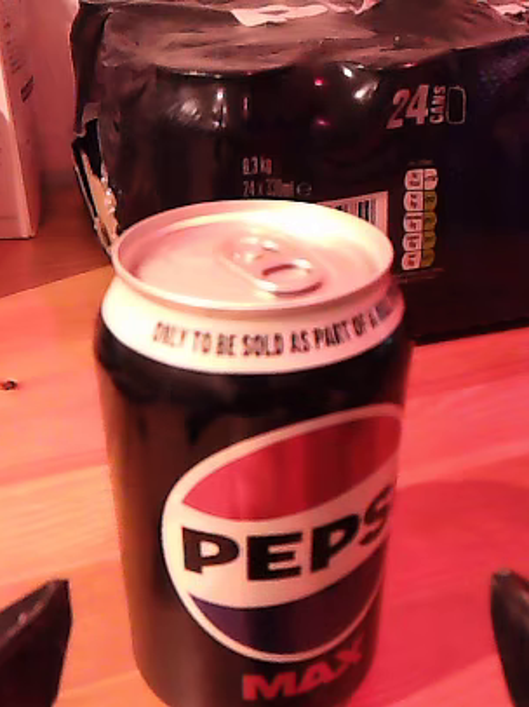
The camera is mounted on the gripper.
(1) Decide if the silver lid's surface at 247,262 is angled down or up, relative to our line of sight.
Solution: up
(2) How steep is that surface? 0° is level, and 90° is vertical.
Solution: 4 deg
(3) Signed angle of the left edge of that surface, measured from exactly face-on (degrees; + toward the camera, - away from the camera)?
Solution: 3
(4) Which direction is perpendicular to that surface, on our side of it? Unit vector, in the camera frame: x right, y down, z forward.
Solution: (0.04, -0.84, -0.54)
